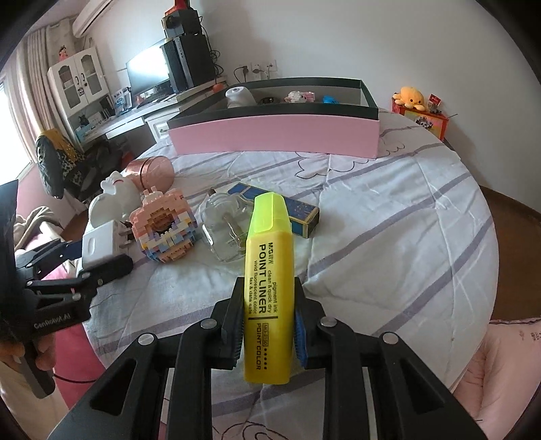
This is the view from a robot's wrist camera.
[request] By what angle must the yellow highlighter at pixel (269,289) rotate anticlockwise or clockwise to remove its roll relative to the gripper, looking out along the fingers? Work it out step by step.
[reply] Ends: upper (272,192); lower (265,384)
Axis, lower to upper (right, down, forward): x=0.03, y=-0.87, z=0.49
Fingers: x=-0.02, y=-0.20, z=0.98
Result: Turn it 3° anticlockwise
